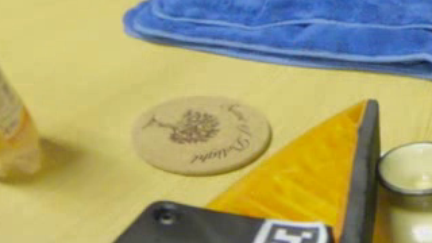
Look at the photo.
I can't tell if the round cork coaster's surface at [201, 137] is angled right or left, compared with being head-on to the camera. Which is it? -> left
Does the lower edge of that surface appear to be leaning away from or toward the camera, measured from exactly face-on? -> toward the camera
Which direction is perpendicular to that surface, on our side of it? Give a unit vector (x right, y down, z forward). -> (-0.15, -0.78, -0.61)
